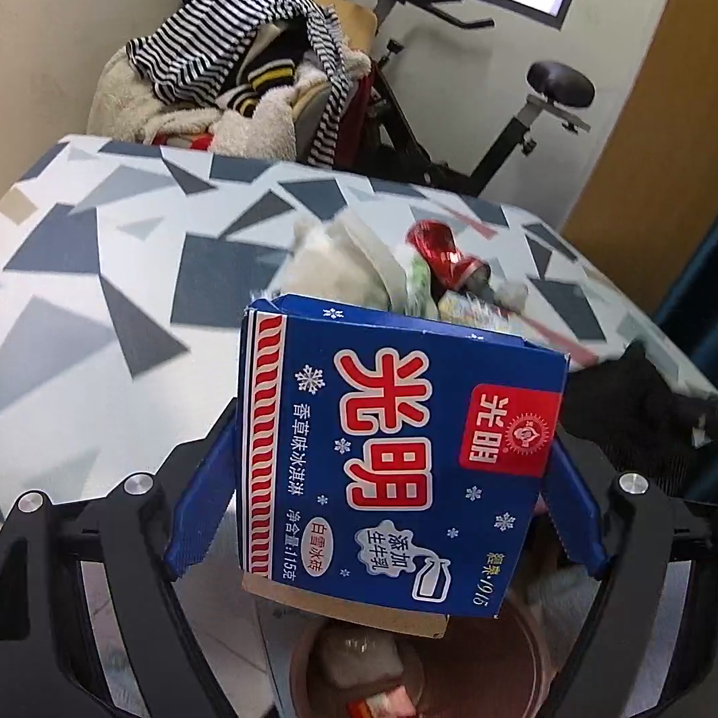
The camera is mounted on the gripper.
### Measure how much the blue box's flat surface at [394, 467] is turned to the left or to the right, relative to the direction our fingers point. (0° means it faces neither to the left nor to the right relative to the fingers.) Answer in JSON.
{"direction": "left", "degrees": 5}

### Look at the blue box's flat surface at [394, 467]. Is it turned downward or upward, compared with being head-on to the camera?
down

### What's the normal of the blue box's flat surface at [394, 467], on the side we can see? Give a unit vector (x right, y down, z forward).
(-0.14, 0.16, -0.98)

